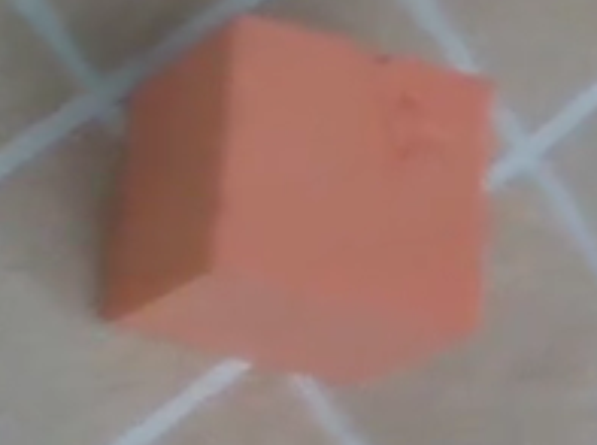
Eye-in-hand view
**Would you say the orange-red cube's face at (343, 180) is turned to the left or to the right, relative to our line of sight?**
right

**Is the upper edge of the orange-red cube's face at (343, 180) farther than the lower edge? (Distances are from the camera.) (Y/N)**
Y

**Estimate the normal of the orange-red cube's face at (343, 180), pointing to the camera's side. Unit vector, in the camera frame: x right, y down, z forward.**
(0.46, -0.24, -0.86)

